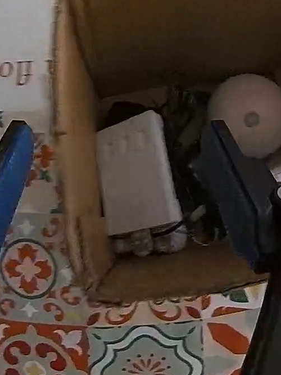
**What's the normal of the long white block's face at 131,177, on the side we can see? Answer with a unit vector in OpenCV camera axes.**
x=-0.47, y=-0.05, z=-0.88

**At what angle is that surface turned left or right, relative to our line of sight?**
left by 30°

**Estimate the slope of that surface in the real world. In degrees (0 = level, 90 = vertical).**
28°

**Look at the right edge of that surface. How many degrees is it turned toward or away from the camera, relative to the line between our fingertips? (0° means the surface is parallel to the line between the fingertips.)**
toward by 33°

